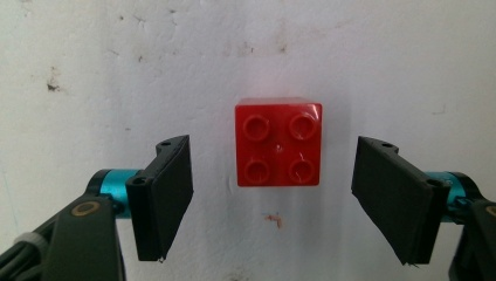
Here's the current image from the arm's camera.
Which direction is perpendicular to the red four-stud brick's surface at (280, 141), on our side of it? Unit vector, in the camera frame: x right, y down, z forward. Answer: x=-0.03, y=0.15, z=-0.99
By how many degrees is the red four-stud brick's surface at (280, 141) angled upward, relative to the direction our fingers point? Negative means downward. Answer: 9
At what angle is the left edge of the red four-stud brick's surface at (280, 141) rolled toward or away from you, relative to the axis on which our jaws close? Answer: Away by 2 degrees.
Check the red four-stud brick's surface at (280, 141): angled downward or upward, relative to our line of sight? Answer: Down.
